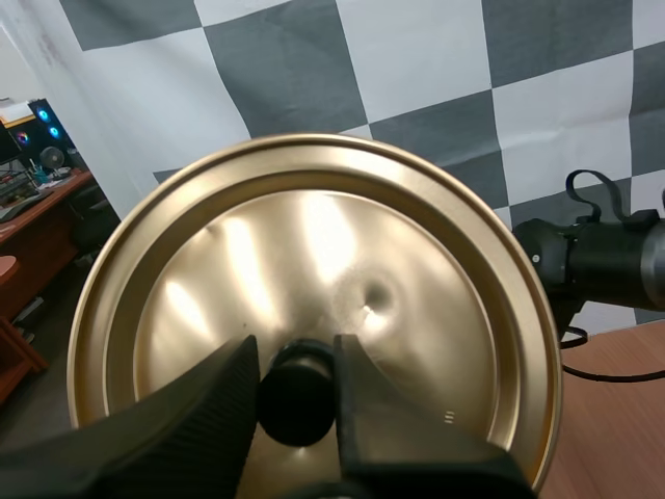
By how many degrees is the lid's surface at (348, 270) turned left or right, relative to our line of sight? left by 1 degree
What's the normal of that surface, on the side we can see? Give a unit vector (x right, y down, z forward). [-0.06, -0.04, -1.00]
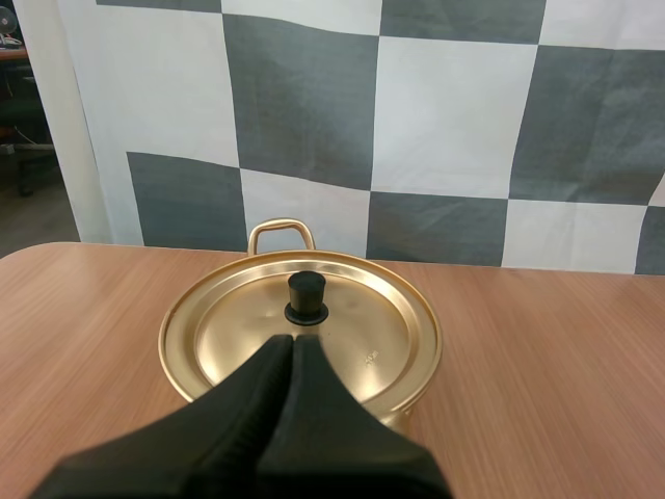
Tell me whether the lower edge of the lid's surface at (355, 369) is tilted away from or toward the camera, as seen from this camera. toward the camera
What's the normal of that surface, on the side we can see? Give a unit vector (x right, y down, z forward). [0.05, -0.90, -0.44]
